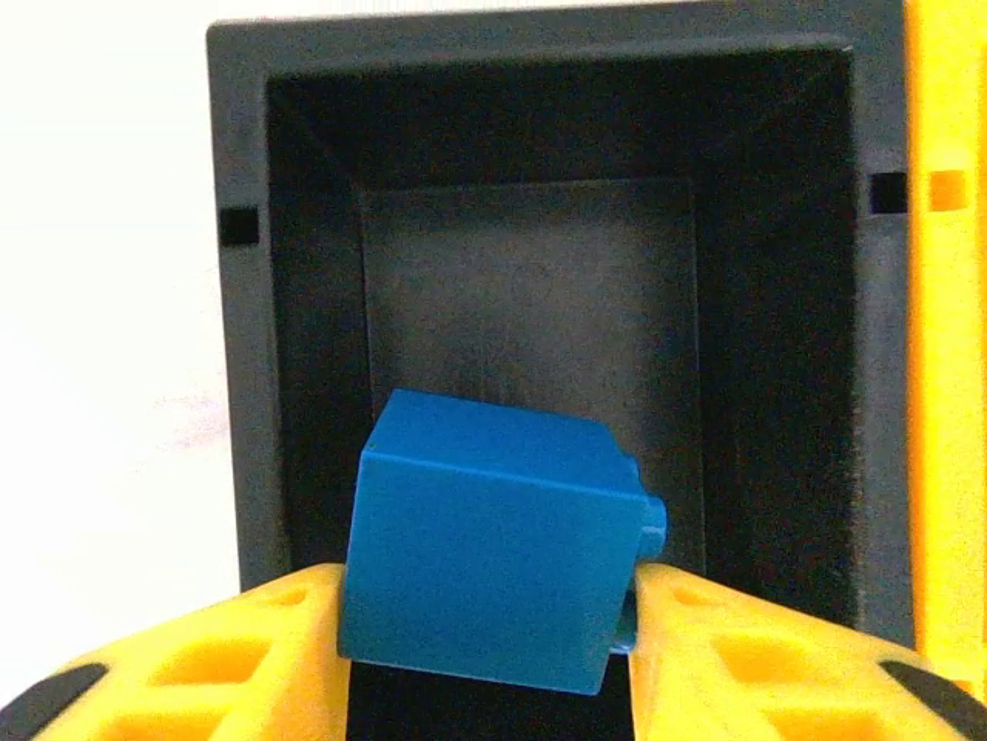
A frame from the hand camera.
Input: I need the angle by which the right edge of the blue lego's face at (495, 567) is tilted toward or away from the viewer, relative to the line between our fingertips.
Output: away by 1°
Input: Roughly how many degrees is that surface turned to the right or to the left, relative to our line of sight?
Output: right by 2°
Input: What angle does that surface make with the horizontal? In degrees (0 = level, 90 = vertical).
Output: 9°
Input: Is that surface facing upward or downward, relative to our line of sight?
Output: down
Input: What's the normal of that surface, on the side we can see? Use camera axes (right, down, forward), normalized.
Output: (0.03, 0.20, -0.98)
